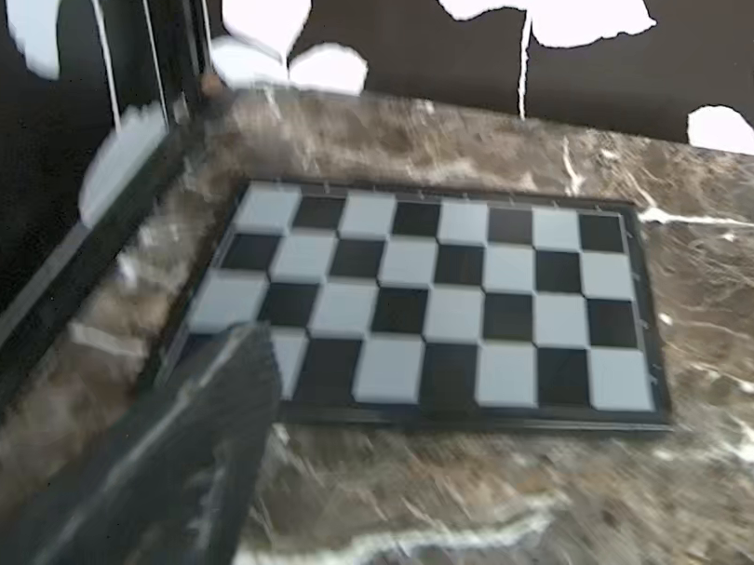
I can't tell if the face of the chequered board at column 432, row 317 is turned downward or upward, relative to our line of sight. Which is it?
upward

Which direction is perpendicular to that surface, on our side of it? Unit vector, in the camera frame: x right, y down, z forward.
x=-0.01, y=-0.60, z=-0.80

